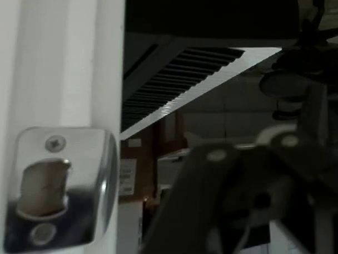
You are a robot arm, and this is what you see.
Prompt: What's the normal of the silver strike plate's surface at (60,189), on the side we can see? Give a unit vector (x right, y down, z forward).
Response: [0.31, -0.12, -0.94]

